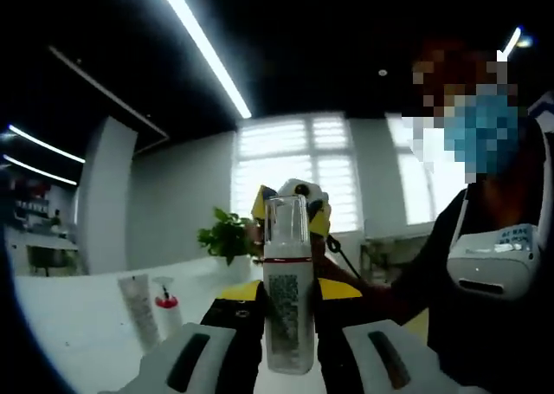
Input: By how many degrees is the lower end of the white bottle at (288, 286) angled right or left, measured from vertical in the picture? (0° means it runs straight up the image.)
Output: 1 degree right
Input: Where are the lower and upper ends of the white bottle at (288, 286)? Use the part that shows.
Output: (290, 374) and (286, 195)
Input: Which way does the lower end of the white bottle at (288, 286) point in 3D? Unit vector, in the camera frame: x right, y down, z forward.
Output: x=0.00, y=0.95, z=-0.32
